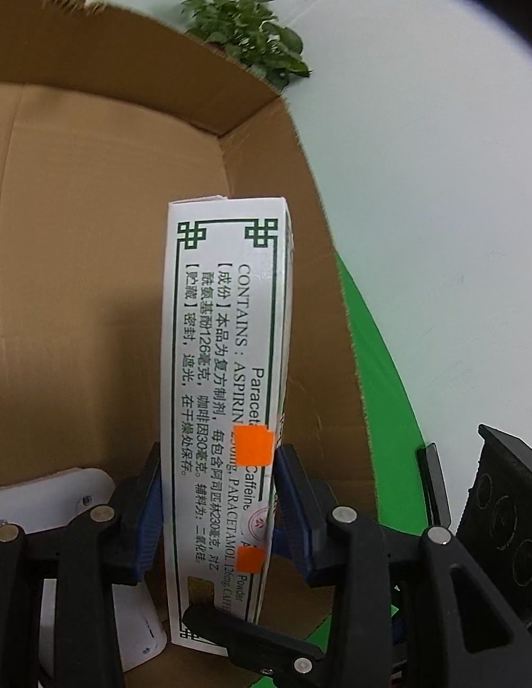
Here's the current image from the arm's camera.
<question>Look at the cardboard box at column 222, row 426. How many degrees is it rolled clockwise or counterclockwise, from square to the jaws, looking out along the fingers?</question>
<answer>0 degrees</answer>
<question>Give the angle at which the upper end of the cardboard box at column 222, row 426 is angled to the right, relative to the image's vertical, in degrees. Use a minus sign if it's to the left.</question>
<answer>0</answer>
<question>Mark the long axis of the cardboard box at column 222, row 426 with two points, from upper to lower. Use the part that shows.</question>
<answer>column 224, row 195 and column 221, row 654</answer>
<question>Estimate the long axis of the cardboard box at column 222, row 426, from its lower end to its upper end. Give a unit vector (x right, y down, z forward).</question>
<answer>(0.01, -1.00, 0.00)</answer>
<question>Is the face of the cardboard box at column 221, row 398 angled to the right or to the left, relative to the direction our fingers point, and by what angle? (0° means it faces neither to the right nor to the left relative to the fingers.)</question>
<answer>left by 12 degrees</answer>
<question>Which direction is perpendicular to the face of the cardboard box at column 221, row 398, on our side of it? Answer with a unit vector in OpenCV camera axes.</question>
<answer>(-0.06, 0.00, -1.00)</answer>
